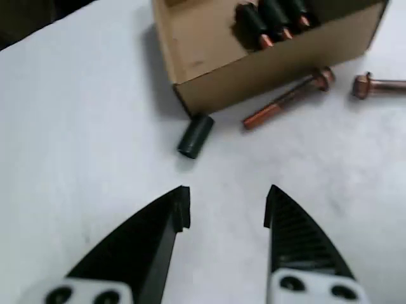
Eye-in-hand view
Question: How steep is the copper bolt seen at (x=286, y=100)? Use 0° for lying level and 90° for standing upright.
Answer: 6 degrees

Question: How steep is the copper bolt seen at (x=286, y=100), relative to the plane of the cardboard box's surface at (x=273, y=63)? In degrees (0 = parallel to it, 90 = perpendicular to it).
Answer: 12 degrees

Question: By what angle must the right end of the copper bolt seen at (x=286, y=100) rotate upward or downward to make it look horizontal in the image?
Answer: Turn it 33 degrees down

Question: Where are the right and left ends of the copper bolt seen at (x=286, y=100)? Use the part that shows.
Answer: (x=332, y=71) and (x=244, y=127)

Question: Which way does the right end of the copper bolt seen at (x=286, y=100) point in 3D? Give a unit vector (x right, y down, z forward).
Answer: [0.83, -0.54, -0.13]

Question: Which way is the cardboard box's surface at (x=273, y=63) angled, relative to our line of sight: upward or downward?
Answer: Down

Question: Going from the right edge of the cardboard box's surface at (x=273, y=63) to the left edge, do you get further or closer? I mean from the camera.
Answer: Closer

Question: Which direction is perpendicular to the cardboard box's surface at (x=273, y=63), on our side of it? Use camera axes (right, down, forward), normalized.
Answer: [0.22, 0.86, -0.46]

